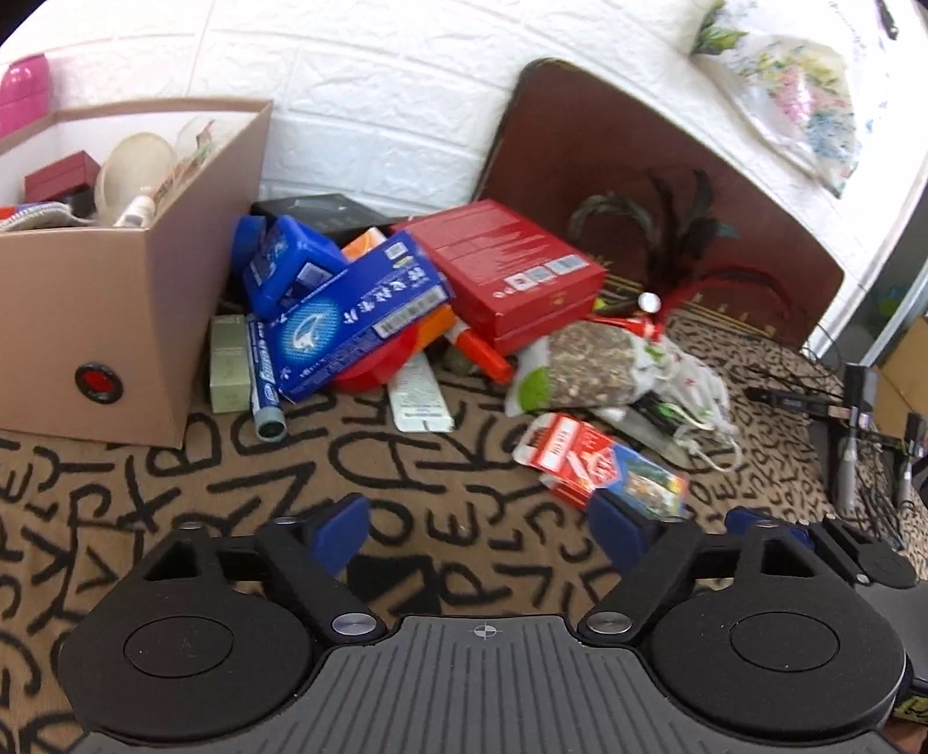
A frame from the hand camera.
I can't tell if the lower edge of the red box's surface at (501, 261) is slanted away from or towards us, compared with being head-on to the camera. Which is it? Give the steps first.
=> Normal (right, down, forward): [0.03, -0.68, -0.74]
Result: Towards
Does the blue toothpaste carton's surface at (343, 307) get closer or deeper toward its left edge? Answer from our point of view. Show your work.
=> Normal (right, down, forward): [-0.26, -0.42, -0.87]
Result: Deeper
